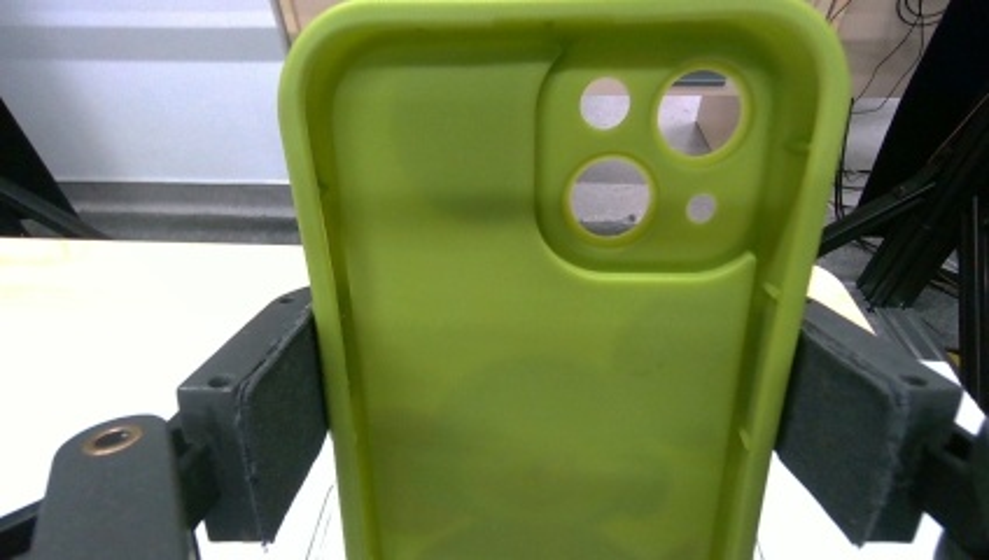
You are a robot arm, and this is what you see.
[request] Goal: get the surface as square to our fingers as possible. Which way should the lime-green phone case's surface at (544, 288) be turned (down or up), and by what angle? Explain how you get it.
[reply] Normal (right, down, forward): [-0.04, 0.31, -0.95]
Fingers: [-0.01, -0.30, 0.96]
Result: Turn it 1 degree up.
